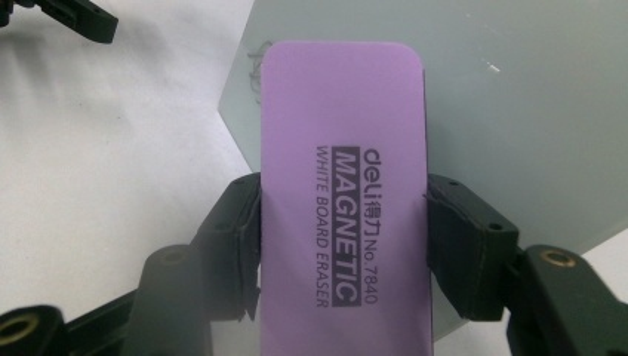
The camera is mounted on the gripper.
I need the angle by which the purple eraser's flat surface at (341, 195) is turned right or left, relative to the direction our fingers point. left by 2°
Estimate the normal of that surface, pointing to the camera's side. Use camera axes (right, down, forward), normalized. [-0.02, -0.04, -1.00]
